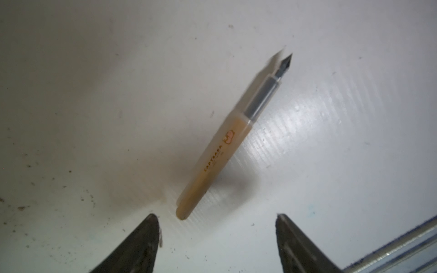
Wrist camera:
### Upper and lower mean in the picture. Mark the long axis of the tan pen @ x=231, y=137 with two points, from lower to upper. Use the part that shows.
x=175, y=215 and x=291, y=54

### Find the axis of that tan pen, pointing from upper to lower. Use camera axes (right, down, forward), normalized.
(-0.59, 0.78, 0.22)

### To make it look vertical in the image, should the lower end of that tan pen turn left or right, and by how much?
turn it right by 36°

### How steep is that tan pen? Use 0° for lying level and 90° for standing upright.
2°

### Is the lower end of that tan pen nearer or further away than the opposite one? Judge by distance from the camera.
further away

